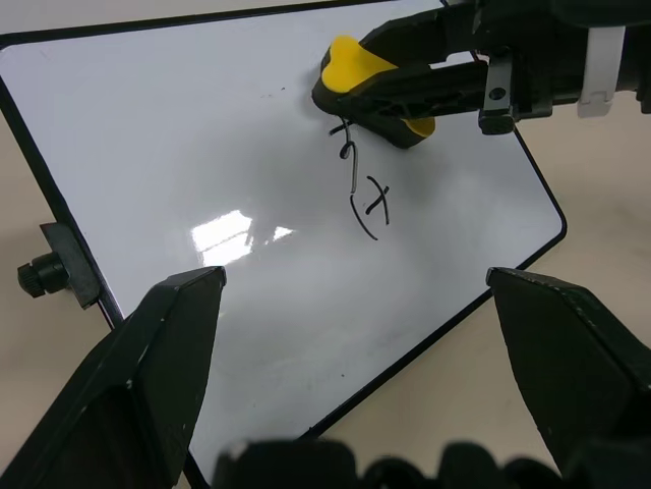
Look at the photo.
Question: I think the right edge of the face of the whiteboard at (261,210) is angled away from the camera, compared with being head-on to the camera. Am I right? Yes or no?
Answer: Yes

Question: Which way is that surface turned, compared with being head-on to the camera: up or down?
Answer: Up

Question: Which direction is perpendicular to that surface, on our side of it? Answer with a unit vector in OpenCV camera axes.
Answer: (0.43, -0.25, -0.87)

